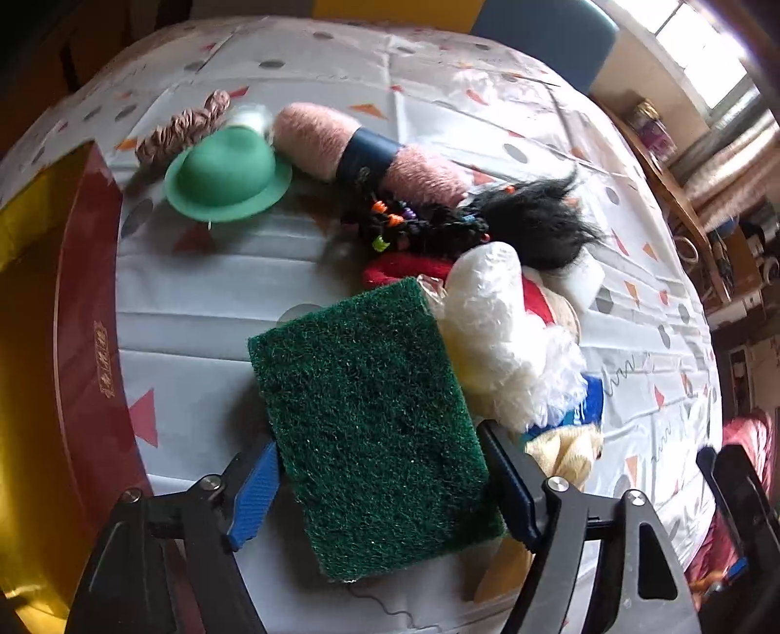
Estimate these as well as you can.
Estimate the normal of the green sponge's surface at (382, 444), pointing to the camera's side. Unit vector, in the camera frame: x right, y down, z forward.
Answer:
x=-0.04, y=-0.28, z=-0.96
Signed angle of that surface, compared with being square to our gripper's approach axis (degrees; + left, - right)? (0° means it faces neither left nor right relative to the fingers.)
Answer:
5
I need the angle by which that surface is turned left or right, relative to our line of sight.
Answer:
4° left
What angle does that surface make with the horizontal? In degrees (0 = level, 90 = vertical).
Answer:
19°
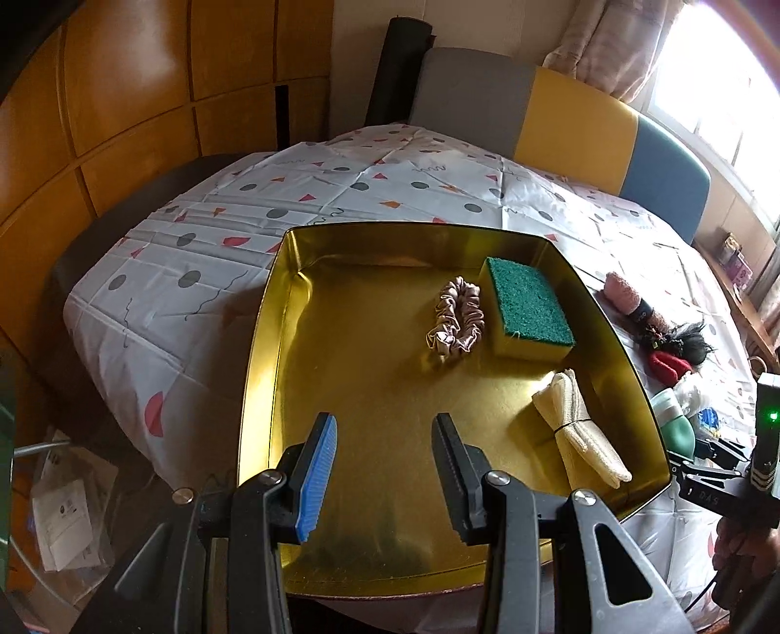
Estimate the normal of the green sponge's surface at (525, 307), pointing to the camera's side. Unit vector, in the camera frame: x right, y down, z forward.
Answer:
x=0.13, y=-0.67, z=-0.73
